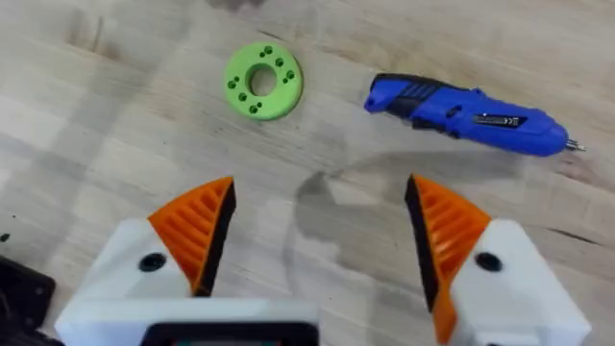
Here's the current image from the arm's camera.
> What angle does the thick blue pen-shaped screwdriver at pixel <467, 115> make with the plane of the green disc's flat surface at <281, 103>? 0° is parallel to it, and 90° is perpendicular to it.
3 degrees
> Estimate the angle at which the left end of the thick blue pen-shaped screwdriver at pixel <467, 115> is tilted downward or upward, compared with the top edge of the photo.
16 degrees upward
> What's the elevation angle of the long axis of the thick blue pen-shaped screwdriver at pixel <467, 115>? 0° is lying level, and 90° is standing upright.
3 degrees
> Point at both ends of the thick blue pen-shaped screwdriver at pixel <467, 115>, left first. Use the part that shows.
<369, 87> and <585, 148>
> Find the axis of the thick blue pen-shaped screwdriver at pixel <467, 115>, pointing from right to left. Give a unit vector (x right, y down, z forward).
(-0.94, -0.31, 0.17)
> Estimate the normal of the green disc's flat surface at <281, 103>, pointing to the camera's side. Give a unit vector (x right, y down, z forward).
(-0.12, 0.02, -0.99)
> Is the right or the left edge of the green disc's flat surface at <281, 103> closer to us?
the right edge
